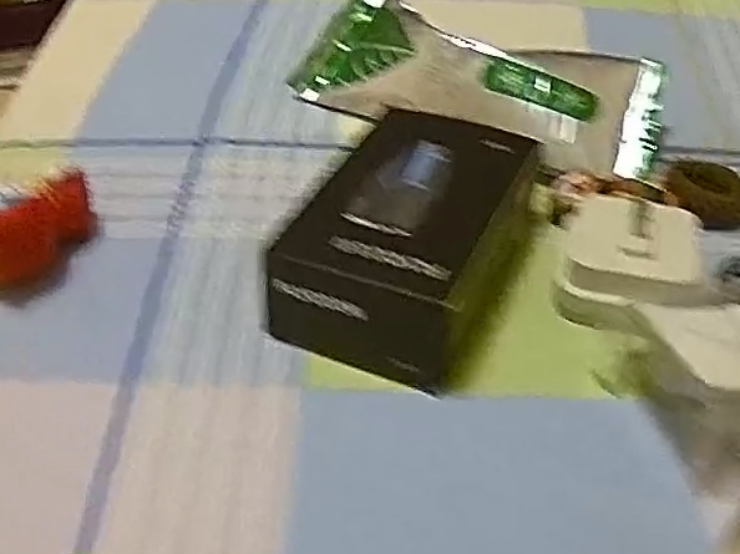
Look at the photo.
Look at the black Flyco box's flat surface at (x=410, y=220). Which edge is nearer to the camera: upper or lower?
the lower edge

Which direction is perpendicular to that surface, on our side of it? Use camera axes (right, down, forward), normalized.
[0.02, -0.76, -0.65]

